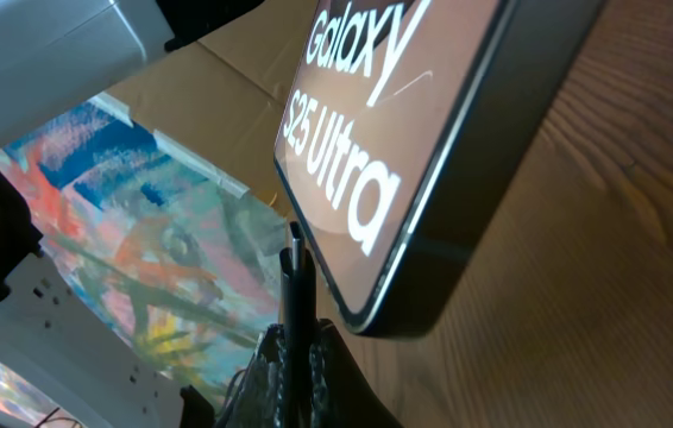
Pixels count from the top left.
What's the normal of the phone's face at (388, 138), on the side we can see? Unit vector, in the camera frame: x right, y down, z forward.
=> x=-0.90, y=-0.24, z=-0.37
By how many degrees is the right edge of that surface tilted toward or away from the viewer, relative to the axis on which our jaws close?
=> 70 degrees toward.
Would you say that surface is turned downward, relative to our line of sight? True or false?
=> False.
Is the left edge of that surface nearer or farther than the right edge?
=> Farther.
